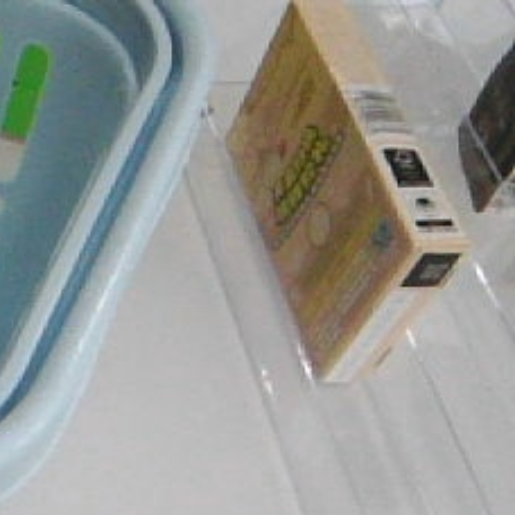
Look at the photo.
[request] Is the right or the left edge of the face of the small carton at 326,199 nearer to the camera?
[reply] Right.
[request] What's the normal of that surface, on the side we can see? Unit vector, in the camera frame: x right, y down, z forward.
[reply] (-0.89, -0.02, -0.46)
